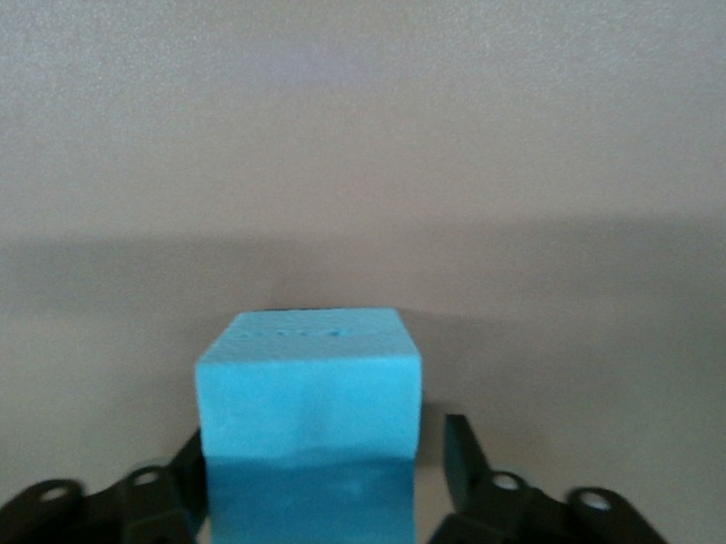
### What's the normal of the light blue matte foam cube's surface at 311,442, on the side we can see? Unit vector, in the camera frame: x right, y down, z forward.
x=0.06, y=0.23, z=-0.97

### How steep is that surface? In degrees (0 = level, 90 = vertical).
4 degrees

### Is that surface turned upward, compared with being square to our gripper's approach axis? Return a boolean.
false

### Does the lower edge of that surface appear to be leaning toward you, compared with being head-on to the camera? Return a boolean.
false

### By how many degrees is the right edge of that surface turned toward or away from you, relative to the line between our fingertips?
4 degrees away

